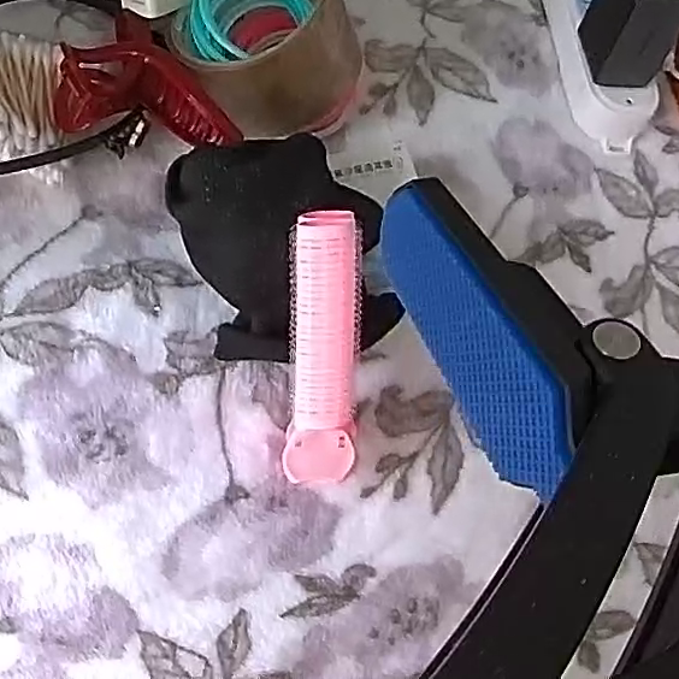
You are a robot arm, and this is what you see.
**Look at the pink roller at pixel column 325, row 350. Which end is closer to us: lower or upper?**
The upper end

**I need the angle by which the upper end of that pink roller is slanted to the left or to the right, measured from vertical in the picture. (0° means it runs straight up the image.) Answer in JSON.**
{"direction": "right", "degrees": 2}

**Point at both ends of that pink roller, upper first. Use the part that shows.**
column 326, row 211 and column 317, row 488

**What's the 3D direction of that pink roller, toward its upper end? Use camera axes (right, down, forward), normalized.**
x=-0.01, y=-0.92, z=-0.38

